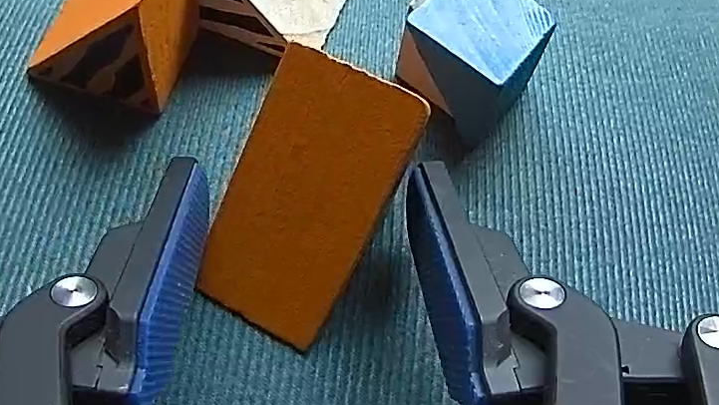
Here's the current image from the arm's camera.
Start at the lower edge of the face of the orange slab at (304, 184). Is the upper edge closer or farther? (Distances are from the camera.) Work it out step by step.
Normal (right, down, forward): (-0.32, 0.31, -0.89)
Result: Closer

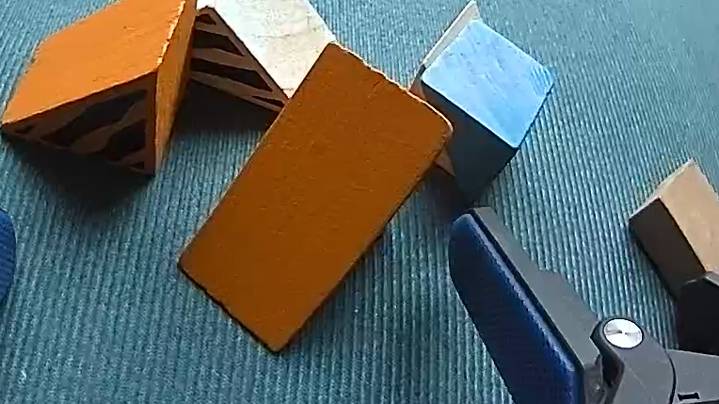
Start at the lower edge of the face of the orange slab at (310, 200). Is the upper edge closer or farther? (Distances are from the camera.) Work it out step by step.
Normal (right, down, forward): (-0.21, 0.17, -0.96)
Result: Closer

